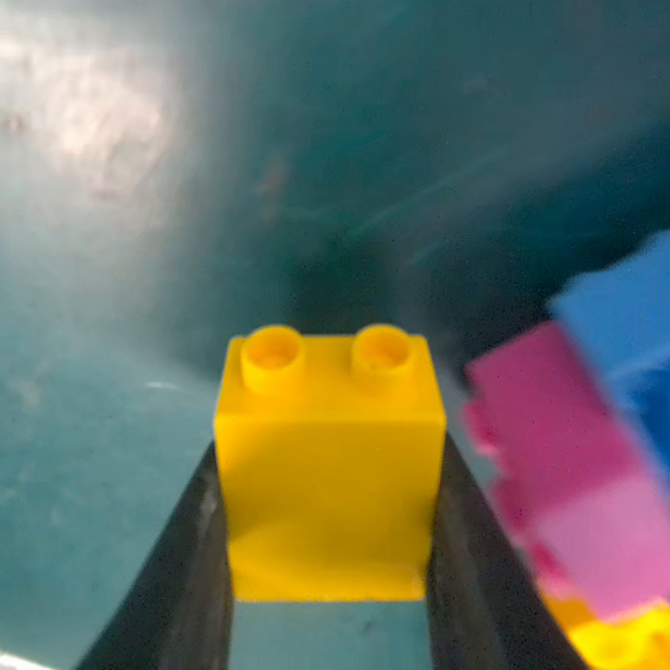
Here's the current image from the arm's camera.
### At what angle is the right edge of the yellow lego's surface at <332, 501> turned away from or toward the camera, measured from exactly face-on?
away from the camera by 1 degree

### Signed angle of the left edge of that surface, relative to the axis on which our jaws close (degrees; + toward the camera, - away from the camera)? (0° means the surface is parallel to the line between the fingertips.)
-1

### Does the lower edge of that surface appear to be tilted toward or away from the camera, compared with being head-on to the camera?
away from the camera

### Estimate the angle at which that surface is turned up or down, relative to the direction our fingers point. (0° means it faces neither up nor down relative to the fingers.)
up by 9 degrees

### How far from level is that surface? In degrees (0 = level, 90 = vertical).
5 degrees

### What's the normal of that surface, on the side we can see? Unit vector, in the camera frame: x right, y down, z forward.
x=0.02, y=0.56, z=-0.83

